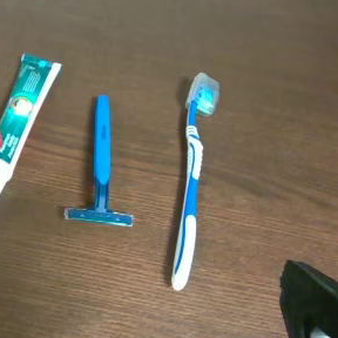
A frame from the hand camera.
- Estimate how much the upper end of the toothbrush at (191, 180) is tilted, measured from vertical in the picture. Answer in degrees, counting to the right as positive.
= 5
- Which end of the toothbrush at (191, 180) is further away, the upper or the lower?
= the upper end
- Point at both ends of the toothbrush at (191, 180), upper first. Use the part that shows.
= (201, 73) and (181, 291)
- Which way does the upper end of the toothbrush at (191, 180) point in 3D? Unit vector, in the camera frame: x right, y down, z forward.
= (0.11, -0.78, 0.62)
